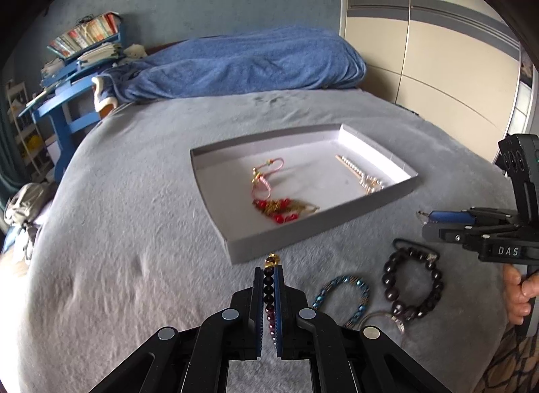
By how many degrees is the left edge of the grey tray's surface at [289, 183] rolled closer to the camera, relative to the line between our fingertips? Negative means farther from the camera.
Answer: 0
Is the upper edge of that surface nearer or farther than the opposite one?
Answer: farther
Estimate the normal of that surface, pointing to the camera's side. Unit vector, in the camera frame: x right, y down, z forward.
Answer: (0.01, -0.77, -0.64)
